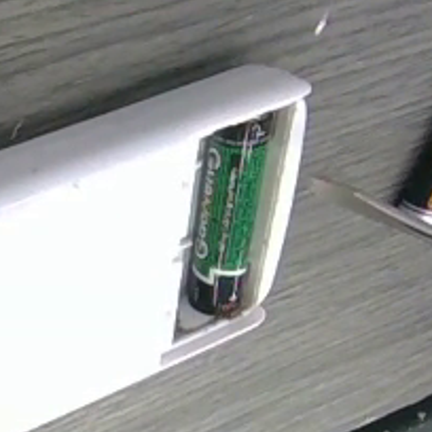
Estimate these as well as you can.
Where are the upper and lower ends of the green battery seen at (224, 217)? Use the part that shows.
(237, 118) and (212, 315)
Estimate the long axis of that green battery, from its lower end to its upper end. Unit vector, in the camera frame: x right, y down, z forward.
(0.08, -0.86, -0.51)
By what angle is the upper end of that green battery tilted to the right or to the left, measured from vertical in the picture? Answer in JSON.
{"direction": "right", "degrees": 7}
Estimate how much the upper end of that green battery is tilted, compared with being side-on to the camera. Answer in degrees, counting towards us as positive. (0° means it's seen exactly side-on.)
31
